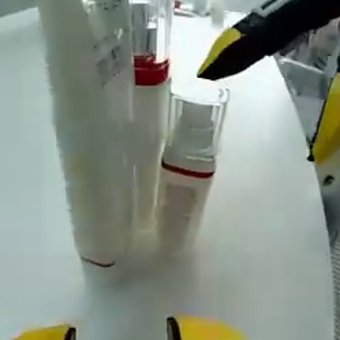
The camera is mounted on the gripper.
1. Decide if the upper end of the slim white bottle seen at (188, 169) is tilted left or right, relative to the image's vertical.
Right.
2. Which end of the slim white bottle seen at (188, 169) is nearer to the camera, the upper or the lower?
Upper.
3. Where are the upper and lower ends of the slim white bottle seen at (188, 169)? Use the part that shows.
(200, 82) and (171, 255)
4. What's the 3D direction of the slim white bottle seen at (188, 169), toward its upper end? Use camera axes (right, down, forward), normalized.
[0.11, -0.80, -0.59]
